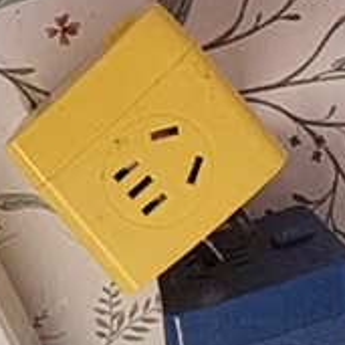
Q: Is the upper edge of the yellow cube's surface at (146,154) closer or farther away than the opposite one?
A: closer
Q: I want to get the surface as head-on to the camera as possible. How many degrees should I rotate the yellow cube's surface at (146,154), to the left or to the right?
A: turn it to the left by 4°
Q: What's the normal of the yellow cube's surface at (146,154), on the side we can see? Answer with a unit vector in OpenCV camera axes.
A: x=0.11, y=0.21, z=-0.97
